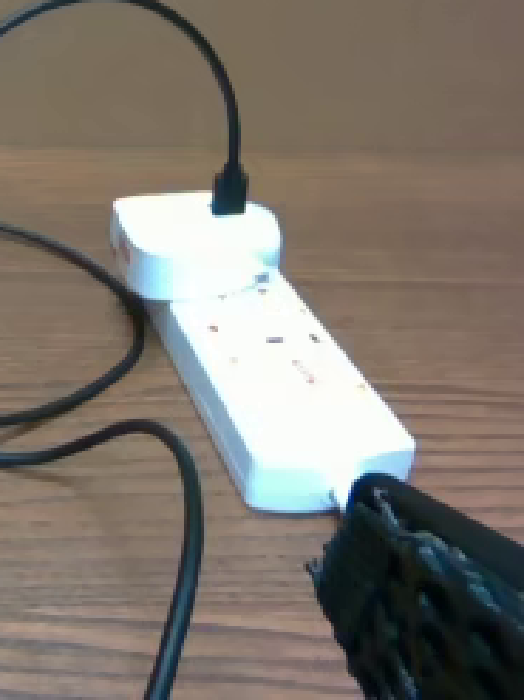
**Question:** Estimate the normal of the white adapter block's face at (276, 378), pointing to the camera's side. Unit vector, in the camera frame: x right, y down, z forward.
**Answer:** x=0.14, y=-0.79, z=-0.60

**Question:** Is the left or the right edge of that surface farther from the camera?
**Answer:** right

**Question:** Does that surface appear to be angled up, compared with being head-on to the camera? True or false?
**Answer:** true

